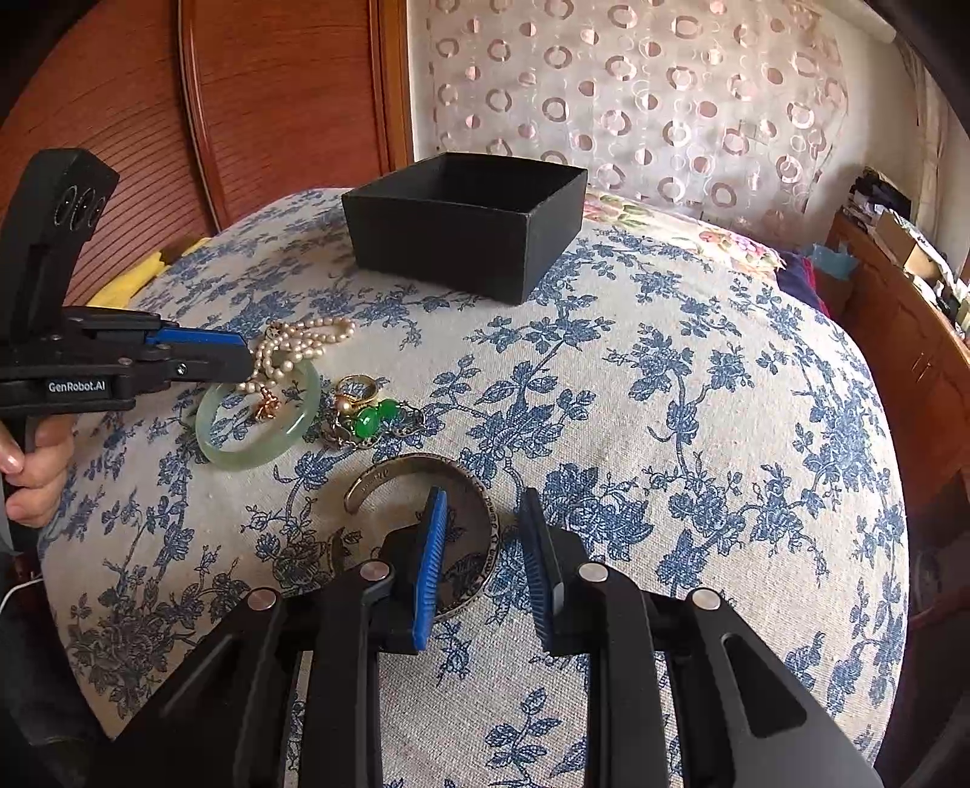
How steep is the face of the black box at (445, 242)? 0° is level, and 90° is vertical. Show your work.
Normal (right, down, forward): x=-0.45, y=0.68, z=-0.58
Up: x=-0.01, y=-0.66, z=-0.75
Result: 89 degrees
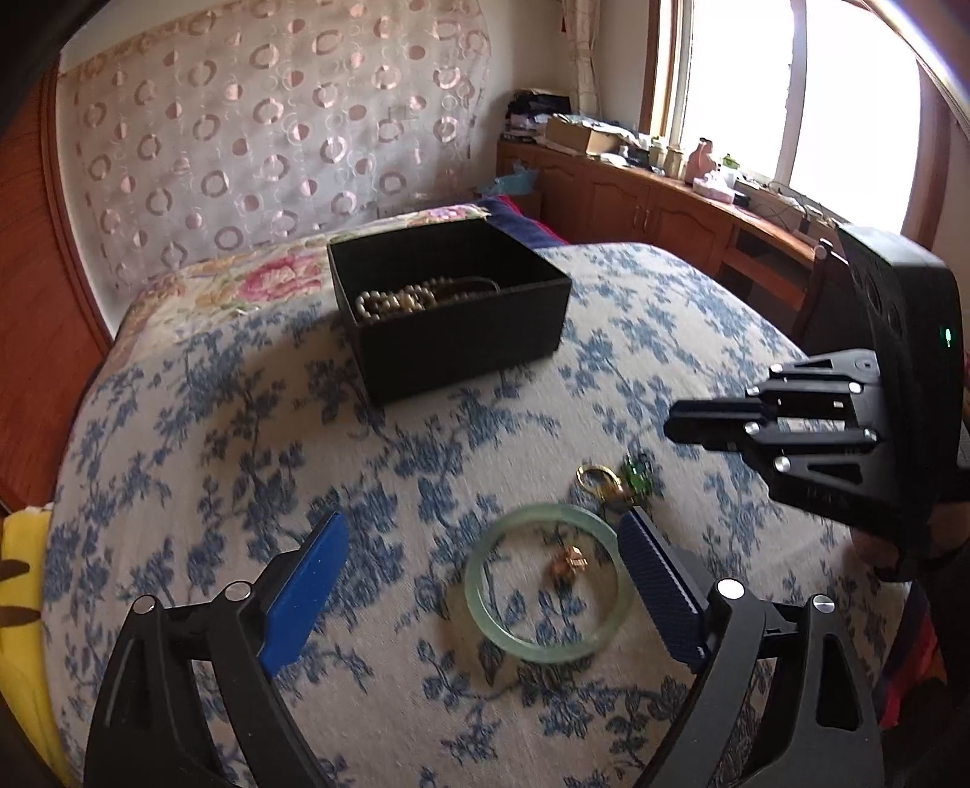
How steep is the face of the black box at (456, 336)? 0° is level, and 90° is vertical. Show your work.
Normal (right, down, forward): x=0.45, y=0.65, z=-0.62
Up: x=0.04, y=-0.72, z=-0.70
Result: 89 degrees
